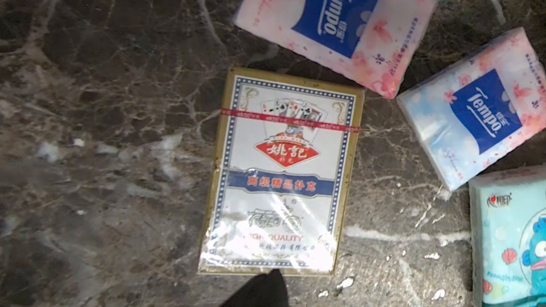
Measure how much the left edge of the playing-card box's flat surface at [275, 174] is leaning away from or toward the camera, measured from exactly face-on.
12° away

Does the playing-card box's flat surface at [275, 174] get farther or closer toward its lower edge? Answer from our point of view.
farther

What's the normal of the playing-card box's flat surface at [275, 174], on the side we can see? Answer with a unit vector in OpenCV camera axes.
x=-0.21, y=0.21, z=-0.96

